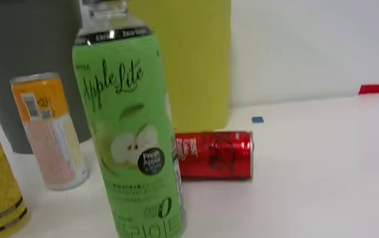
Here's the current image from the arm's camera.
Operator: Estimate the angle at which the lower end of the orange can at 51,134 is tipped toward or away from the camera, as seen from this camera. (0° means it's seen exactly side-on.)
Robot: 15° away
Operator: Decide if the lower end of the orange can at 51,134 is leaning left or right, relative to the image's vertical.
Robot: right
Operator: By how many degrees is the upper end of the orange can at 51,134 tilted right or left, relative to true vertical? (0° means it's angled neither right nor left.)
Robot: 0°
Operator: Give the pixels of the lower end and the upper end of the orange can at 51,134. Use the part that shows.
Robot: 69,188 and 31,75
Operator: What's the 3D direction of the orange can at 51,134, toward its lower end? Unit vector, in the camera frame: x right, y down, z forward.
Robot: (0.11, 0.95, 0.29)
